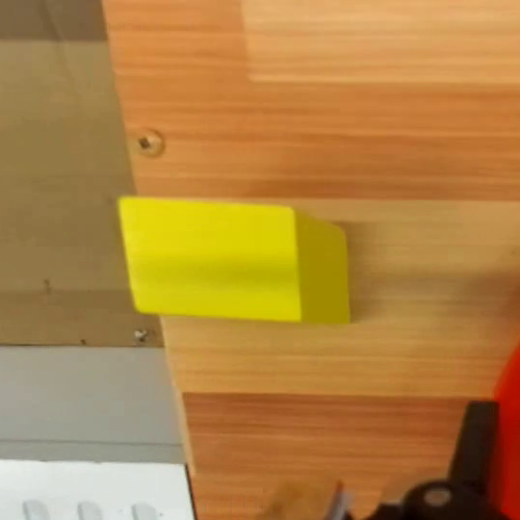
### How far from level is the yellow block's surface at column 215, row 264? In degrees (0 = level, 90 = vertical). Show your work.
Normal (right, down, forward): x=-0.43, y=0.21, z=-0.88
Up: x=-0.43, y=0.21, z=-0.88
Result: 0°.

